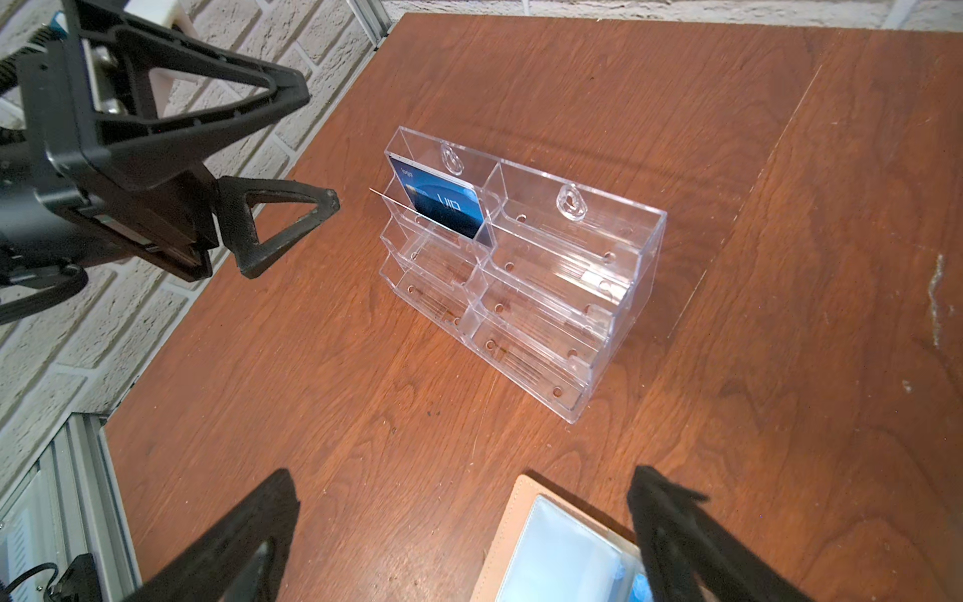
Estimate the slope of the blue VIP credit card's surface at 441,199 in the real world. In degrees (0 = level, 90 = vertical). 77°.
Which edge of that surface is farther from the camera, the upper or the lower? Lower.
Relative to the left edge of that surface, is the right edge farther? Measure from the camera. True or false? False.
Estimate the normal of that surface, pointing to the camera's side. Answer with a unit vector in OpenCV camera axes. (-0.62, 0.72, -0.31)
